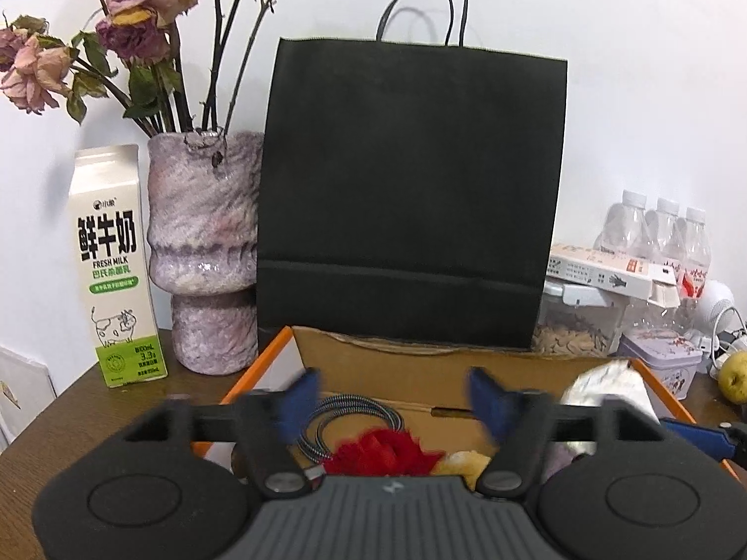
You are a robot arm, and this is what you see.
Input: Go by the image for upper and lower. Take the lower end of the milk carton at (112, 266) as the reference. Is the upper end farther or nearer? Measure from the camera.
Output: nearer
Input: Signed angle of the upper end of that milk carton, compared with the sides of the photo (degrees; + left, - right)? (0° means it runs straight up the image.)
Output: 8
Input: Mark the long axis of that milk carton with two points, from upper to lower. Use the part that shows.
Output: (105, 146) and (138, 384)
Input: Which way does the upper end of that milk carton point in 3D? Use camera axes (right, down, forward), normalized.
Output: (0.02, -0.96, -0.29)
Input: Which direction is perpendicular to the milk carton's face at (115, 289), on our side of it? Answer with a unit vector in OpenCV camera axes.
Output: (0.57, 0.27, -0.77)
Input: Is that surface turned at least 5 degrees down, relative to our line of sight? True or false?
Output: true
